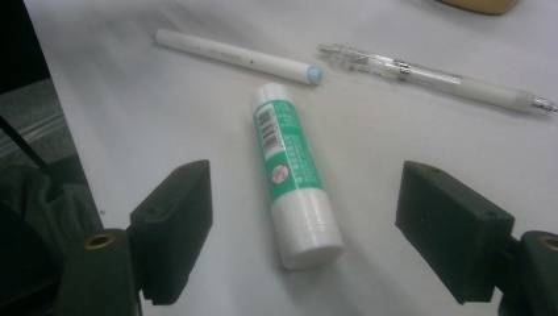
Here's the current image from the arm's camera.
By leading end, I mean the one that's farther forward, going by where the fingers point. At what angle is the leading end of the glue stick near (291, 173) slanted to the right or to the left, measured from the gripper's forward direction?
14° left.

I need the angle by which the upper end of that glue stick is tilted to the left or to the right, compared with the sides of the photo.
15° left.

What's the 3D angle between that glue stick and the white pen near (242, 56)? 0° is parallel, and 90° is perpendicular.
51°.

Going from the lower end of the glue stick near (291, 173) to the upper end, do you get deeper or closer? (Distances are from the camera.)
Deeper.

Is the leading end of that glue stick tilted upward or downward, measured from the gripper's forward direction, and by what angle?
35° up.

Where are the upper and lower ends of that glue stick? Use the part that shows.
(266, 84) and (316, 265)

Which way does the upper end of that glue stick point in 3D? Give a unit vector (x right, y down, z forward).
[-0.20, -0.78, 0.59]

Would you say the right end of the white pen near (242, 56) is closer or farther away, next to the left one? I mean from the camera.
Closer.

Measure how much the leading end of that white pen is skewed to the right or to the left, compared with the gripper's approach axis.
65° left.

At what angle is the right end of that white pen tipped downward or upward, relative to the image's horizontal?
14° down.

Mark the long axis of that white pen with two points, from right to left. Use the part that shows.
(320, 77) and (154, 34)

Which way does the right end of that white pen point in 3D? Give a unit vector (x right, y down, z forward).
[0.89, 0.33, -0.32]

